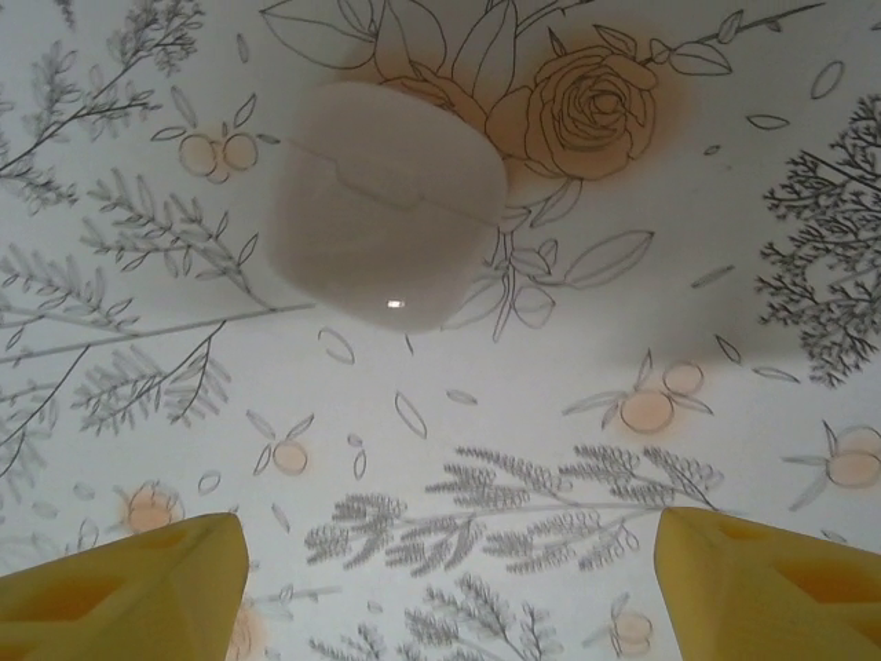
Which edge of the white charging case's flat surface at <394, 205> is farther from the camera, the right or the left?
The left edge.
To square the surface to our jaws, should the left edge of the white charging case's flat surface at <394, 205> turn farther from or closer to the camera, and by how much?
Turn it 8° closer to the camera.
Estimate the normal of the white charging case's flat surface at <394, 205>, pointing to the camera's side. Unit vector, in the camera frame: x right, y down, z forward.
[-0.15, 0.24, -0.96]
